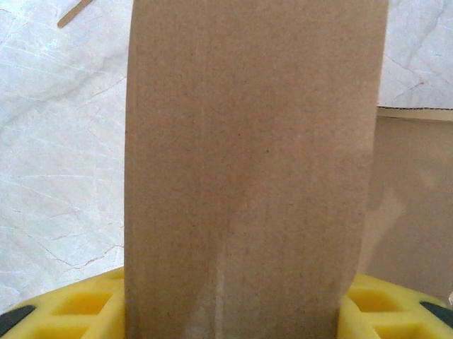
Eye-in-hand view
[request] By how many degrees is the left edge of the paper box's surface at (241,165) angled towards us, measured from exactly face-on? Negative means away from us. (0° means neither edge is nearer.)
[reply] -1
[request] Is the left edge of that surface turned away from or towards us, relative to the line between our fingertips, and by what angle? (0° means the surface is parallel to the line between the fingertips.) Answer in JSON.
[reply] {"direction": "away", "degrees": 5}
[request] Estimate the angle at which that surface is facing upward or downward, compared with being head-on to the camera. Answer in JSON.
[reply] {"direction": "down", "degrees": 5}
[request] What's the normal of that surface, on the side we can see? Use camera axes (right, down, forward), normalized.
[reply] [-0.07, 0.11, -0.99]
